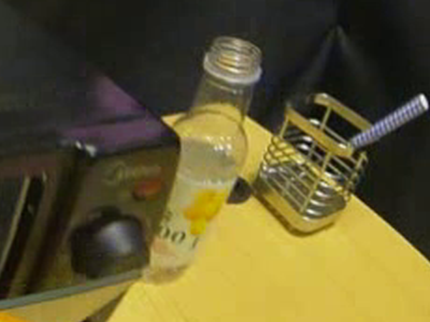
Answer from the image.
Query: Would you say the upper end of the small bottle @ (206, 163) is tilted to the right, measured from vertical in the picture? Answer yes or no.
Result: Yes.
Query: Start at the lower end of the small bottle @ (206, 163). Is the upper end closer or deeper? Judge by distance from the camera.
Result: Closer.
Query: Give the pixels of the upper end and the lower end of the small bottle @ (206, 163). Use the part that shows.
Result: (237, 38) and (158, 283)
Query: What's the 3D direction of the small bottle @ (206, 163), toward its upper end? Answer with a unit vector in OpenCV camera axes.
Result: (0.26, -0.91, -0.31)
